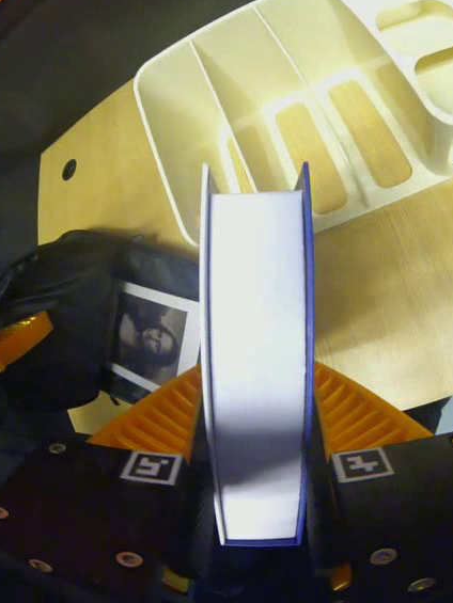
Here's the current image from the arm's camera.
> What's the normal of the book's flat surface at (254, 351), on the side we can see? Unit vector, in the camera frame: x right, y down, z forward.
x=-0.06, y=0.00, z=-1.00
